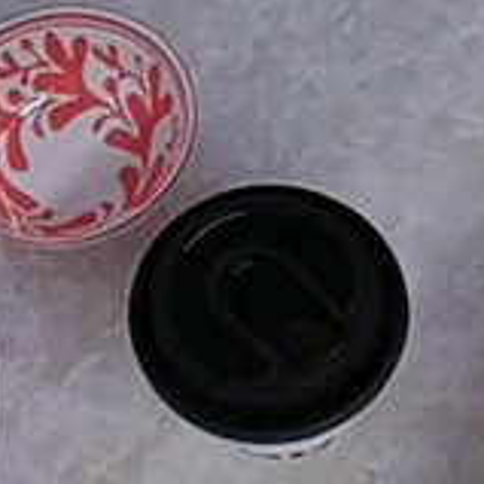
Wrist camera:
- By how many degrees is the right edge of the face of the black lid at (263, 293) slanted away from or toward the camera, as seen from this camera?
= 2 degrees toward
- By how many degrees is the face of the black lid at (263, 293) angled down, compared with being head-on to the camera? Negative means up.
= -19
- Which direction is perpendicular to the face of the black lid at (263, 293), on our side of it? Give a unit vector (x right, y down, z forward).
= (-0.06, -0.37, -0.93)
